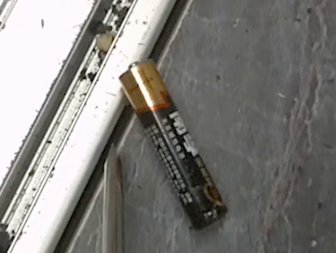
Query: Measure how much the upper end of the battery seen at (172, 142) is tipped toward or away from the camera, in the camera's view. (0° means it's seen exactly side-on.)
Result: toward the camera by 3°
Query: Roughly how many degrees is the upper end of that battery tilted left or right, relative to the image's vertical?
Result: left by 26°
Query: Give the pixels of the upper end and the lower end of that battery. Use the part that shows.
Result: (132, 64) and (212, 223)
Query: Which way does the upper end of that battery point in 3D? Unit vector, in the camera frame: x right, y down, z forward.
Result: x=-0.47, y=-0.88, z=-0.02
